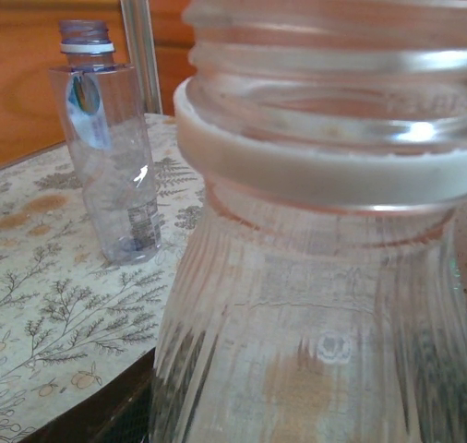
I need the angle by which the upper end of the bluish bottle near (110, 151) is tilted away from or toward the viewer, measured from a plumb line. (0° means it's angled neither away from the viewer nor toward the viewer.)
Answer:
4° away
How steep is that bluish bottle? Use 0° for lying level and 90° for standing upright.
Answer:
85°
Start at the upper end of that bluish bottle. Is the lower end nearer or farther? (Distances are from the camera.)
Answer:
farther
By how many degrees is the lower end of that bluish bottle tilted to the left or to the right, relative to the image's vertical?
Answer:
10° right
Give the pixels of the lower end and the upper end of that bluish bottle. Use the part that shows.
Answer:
(131, 265) and (86, 20)
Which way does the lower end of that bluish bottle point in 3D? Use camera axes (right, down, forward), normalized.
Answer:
x=0.03, y=0.89, z=0.45
